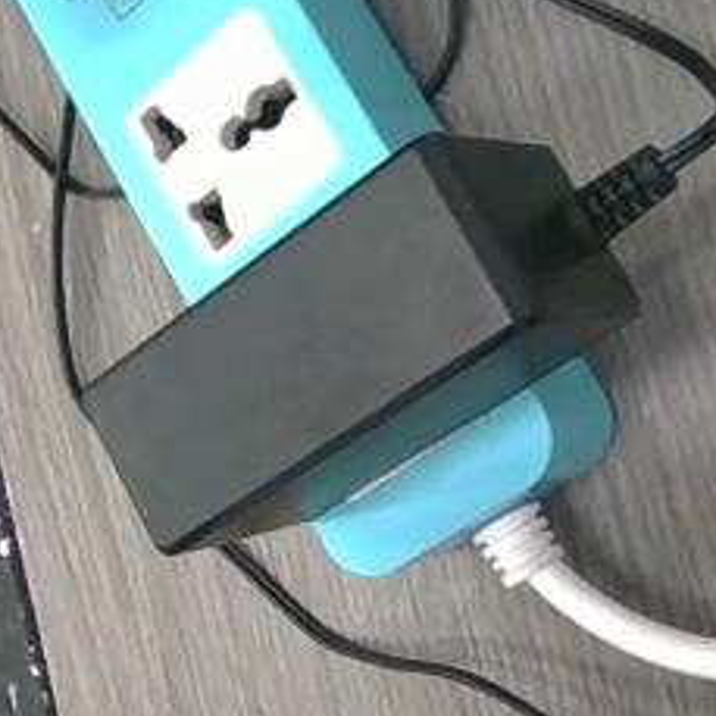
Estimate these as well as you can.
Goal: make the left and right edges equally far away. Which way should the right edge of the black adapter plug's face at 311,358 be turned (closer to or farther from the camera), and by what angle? Turn it farther from the camera by 29 deg.
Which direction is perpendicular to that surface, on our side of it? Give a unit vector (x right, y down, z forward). [-0.45, 0.05, -0.89]
